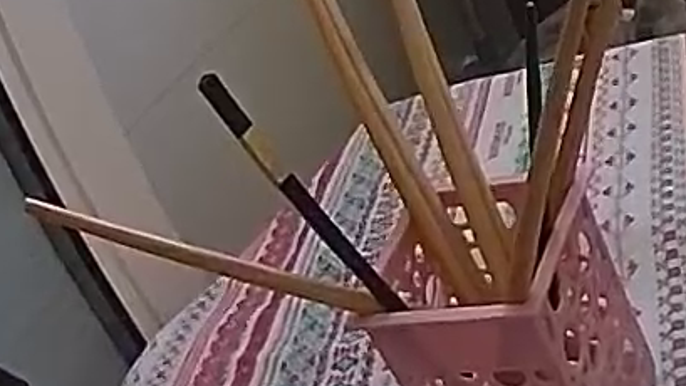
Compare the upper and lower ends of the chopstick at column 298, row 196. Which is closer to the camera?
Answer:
Upper
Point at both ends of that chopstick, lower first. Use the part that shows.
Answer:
column 401, row 311 and column 201, row 76
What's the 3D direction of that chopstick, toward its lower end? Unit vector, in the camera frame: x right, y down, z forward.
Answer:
(0.65, 0.71, 0.28)
